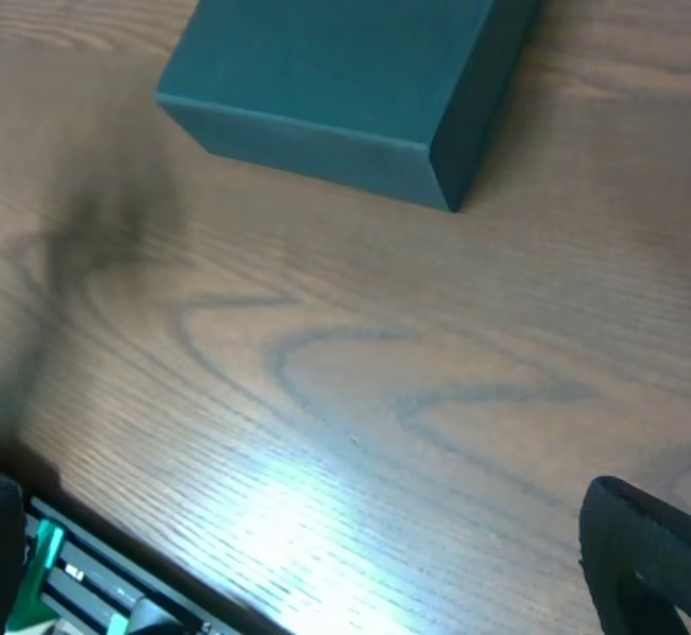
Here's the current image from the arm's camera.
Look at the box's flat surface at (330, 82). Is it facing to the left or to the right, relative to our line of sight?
Left.
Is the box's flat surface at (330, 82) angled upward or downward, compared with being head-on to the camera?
Up.
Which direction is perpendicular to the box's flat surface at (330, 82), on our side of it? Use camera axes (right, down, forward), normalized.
(-0.33, -0.22, -0.92)
